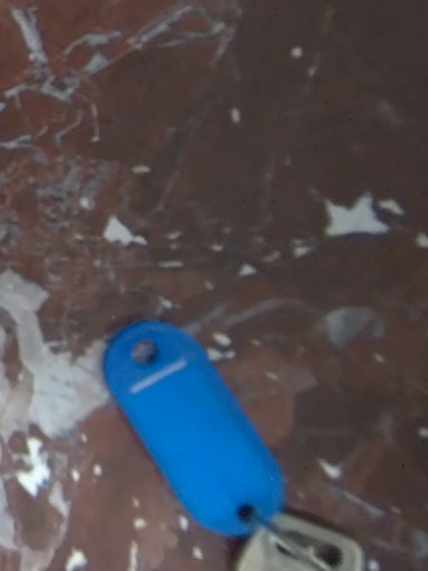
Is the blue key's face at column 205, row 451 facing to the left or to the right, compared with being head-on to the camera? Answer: To the right
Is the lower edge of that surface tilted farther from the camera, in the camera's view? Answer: Yes
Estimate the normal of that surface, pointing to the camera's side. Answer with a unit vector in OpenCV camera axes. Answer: (0.55, 0.24, -0.80)
